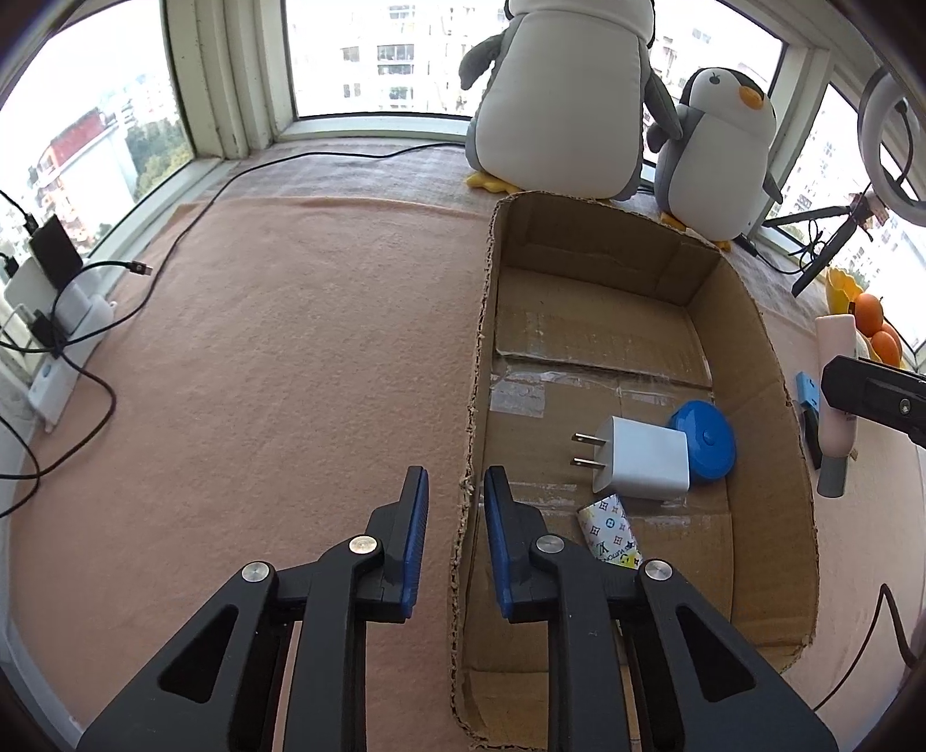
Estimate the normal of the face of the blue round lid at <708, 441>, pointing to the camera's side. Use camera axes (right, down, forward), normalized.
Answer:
[0.09, -0.51, -0.86]
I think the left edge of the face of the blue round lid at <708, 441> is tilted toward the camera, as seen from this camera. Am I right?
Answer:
yes
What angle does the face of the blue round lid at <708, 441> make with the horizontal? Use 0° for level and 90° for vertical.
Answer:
2°
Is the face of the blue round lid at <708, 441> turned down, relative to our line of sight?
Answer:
no
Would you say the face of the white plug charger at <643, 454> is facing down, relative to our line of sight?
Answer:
no
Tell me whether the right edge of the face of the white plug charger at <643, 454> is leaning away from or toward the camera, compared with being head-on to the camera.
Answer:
away from the camera
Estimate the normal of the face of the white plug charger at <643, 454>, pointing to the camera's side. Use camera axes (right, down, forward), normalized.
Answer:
[0.07, -0.51, -0.86]
